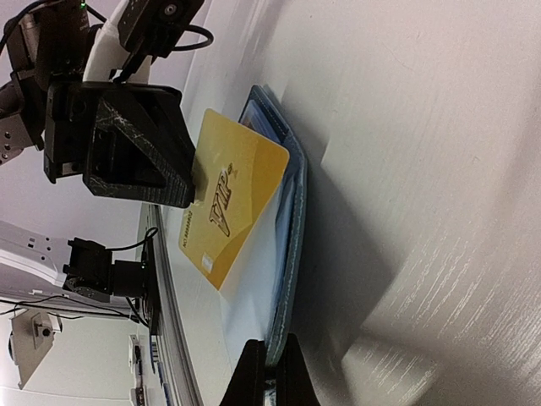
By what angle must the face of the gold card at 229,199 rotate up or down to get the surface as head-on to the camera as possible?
turn it 8° up
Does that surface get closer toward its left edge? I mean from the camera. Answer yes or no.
no
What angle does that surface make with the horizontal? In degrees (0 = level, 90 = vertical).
28°
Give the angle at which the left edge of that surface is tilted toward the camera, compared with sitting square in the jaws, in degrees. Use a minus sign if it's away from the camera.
-37
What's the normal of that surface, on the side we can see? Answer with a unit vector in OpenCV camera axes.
x=-0.58, y=0.11, z=-0.81
